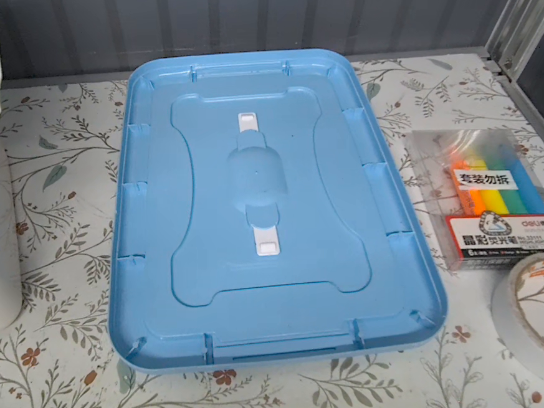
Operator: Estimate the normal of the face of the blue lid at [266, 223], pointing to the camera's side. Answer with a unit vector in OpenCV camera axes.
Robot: x=0.06, y=-0.64, z=-0.76
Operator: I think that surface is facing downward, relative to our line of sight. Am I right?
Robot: No
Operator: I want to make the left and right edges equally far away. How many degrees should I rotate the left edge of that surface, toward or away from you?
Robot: Turn it away from me by 3°
